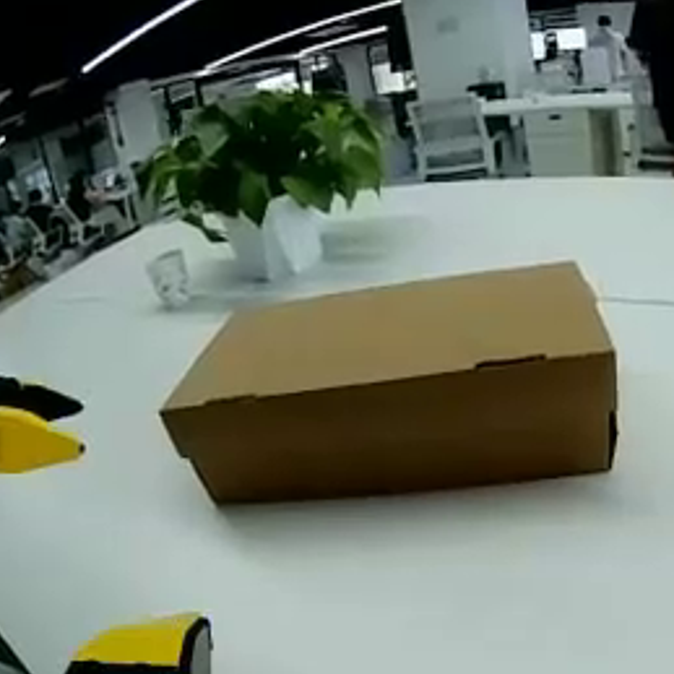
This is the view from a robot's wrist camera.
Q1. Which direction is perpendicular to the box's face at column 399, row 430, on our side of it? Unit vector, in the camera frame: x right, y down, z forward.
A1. (-0.22, 0.49, -0.85)

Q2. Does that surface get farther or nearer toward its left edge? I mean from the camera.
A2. farther

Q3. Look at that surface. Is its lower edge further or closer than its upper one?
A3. further

